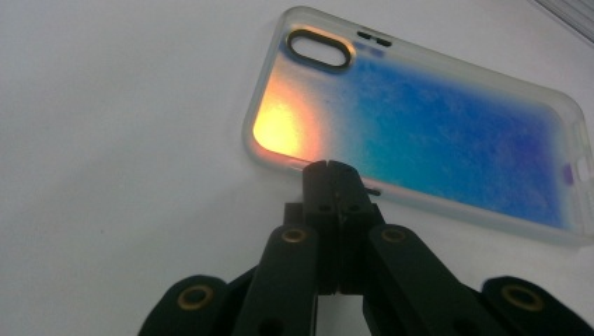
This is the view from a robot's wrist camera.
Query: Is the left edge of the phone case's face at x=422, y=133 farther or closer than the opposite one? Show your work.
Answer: Normal (right, down, forward): x=0.18, y=-0.35, z=-0.92
Result: Closer.
